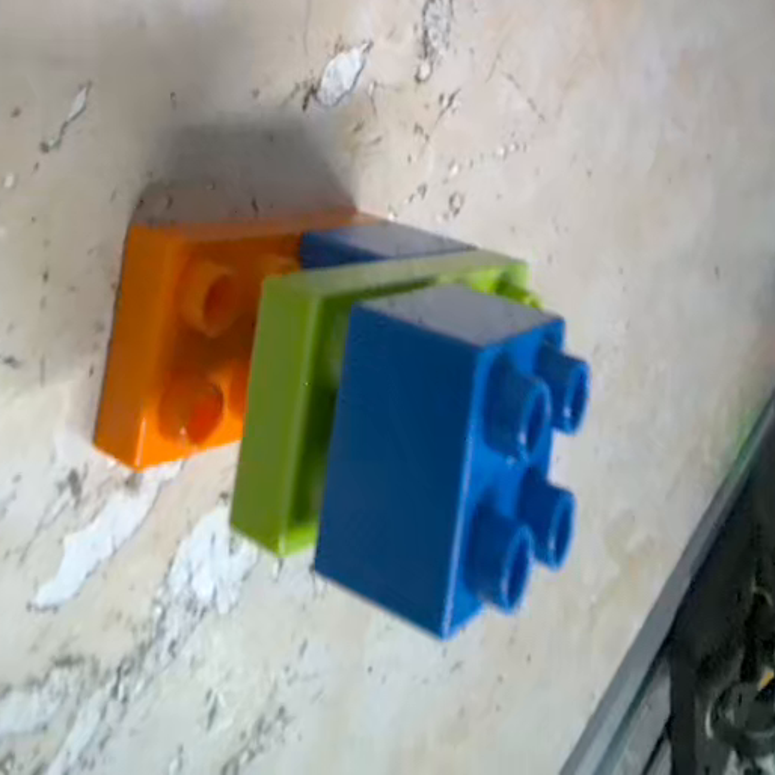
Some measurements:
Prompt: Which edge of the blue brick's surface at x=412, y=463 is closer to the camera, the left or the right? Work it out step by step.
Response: Normal (right, down, forward): (-0.42, 0.18, -0.89)
Result: the right edge

